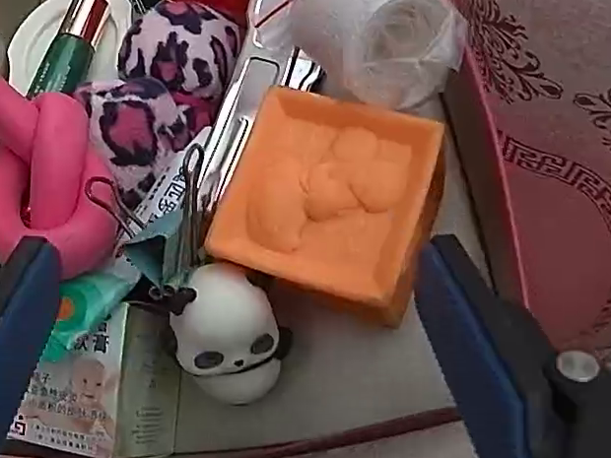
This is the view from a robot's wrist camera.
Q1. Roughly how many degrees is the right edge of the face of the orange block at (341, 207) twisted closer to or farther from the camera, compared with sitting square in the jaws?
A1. 15° closer

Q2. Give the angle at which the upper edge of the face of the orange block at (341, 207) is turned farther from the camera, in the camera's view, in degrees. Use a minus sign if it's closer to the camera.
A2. 15

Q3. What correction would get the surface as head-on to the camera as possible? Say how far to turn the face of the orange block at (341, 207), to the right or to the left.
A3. Turn it 6° right

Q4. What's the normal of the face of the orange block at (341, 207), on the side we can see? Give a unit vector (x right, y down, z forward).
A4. x=-0.15, y=-0.22, z=-0.96

